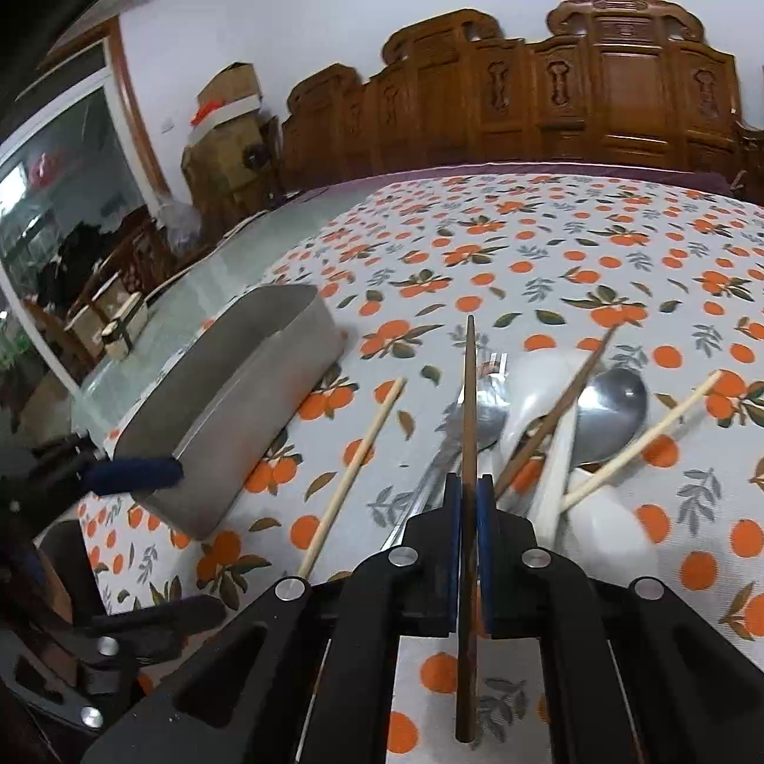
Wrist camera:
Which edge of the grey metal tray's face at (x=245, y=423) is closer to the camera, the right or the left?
the left edge
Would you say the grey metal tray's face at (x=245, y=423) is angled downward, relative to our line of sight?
yes
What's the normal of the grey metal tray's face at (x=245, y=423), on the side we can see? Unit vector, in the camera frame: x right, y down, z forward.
(0.77, 0.17, -0.61)
